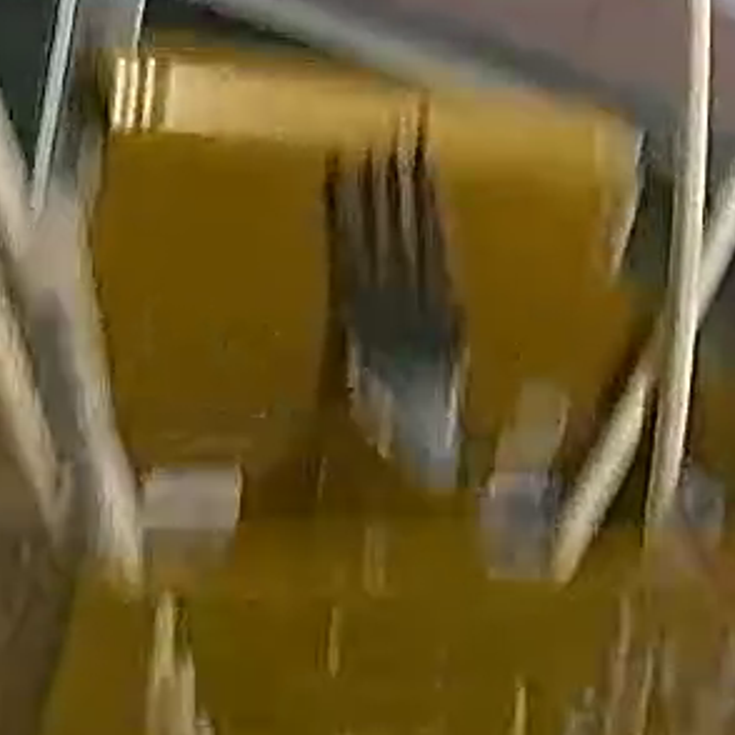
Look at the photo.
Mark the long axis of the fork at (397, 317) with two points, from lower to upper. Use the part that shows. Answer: (423, 493) and (366, 141)
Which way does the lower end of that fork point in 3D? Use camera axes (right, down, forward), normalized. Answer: (0.15, 0.89, 0.44)
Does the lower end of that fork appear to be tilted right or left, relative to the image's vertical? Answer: Right
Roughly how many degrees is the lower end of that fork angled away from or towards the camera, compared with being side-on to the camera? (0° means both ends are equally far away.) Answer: 25 degrees away
